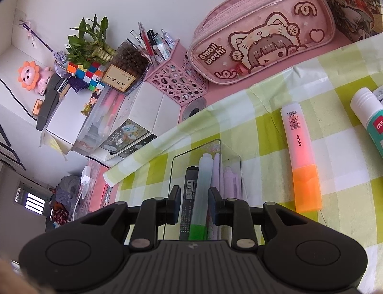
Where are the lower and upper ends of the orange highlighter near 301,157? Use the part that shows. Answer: 307,212 and 289,104
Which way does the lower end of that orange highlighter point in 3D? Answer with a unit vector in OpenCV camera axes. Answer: x=-0.12, y=0.87, z=-0.49
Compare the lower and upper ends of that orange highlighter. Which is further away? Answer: the upper end
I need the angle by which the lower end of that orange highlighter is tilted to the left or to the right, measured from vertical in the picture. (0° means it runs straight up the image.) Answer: 10° to the right
